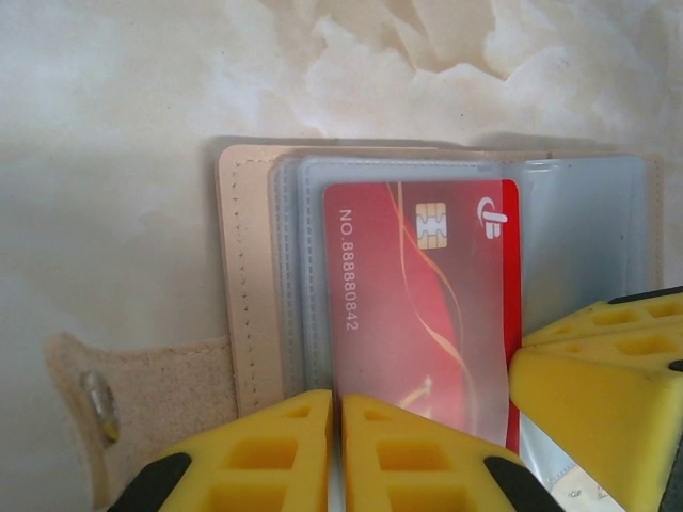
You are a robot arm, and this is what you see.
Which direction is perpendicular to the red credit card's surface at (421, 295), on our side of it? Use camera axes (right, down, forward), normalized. (0.39, 0.05, -0.92)
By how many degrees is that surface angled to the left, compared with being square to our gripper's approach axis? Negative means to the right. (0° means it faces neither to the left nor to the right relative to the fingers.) -24
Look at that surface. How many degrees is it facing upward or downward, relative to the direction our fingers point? Upward by 22 deg
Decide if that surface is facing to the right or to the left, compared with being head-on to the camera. To the right
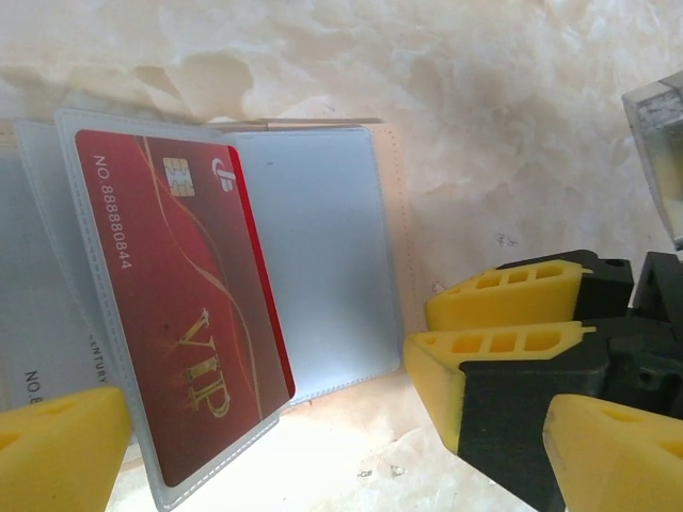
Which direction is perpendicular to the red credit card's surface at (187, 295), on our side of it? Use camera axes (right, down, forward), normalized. (0.87, -0.18, -0.47)
